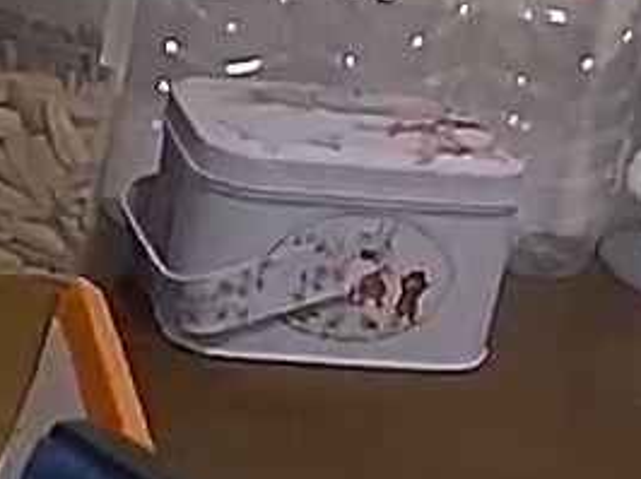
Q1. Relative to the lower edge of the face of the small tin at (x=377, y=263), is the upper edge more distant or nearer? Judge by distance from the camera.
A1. Nearer

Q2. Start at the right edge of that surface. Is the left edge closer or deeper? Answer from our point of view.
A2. Closer

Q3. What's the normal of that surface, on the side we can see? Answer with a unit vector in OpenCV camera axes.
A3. (0.30, 0.30, -0.90)

